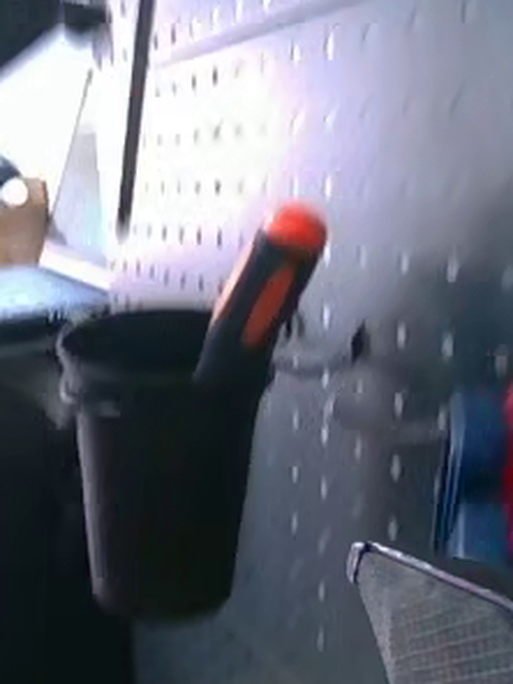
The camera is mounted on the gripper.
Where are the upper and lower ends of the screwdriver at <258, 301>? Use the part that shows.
<304, 205> and <214, 391>
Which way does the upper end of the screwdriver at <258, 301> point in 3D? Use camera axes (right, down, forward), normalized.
[0.42, -0.90, -0.10]
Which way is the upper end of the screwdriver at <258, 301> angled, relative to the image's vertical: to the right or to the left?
right
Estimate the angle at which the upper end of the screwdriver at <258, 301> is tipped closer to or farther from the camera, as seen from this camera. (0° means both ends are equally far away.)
4 degrees closer
